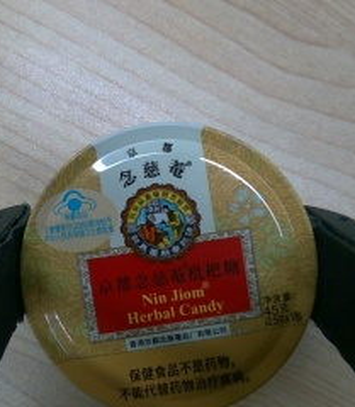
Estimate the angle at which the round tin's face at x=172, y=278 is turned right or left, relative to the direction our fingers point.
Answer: 0°.
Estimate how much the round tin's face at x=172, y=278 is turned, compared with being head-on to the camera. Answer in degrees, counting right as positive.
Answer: 7
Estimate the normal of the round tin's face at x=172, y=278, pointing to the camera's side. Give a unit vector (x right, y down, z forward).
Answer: [0.13, 0.03, -0.99]
